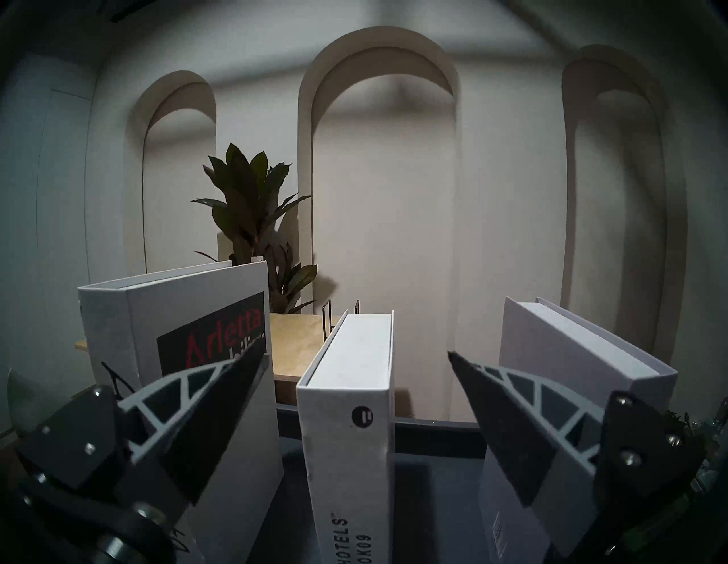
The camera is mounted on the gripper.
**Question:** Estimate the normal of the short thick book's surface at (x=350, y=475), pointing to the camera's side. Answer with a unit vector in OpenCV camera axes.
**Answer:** [-0.10, 0.15, -0.98]

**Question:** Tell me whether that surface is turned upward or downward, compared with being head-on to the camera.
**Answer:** Down.

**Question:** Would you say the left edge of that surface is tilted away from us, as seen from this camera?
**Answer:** Yes.

